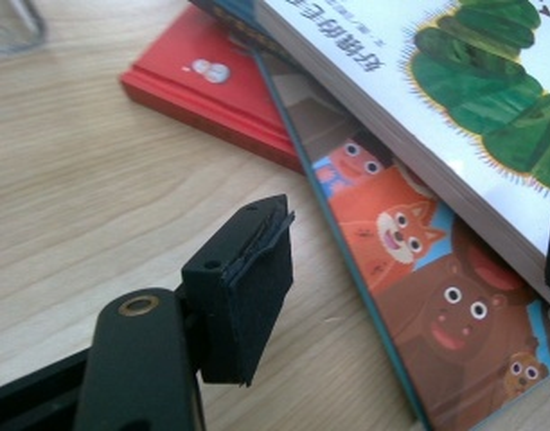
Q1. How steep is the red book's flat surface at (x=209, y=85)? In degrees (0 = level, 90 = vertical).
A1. 1°.

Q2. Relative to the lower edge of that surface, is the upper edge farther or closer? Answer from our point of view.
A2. Farther.

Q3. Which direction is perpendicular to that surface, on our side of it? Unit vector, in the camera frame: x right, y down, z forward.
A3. x=0.00, y=-0.38, z=-0.92

